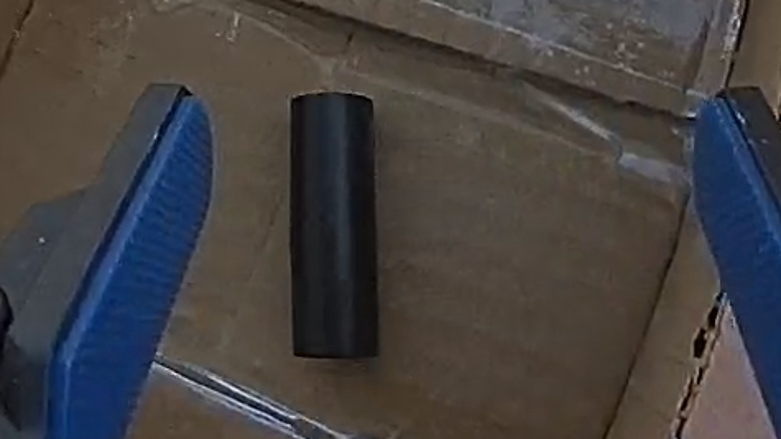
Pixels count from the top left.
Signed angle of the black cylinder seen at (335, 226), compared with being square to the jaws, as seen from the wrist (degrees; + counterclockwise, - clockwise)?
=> 2
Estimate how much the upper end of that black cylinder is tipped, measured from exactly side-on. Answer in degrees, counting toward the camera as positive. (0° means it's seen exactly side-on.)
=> -6
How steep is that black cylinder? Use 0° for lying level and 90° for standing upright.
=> 0°
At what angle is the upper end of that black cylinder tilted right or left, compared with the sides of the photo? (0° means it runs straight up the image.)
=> 0°
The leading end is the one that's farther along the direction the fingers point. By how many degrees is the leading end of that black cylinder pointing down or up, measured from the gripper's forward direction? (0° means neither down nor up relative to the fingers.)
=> up by 48°
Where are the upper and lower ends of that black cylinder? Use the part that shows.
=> (335, 91) and (336, 361)
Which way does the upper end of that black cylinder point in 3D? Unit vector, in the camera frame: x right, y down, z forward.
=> (-0.01, -0.99, 0.11)
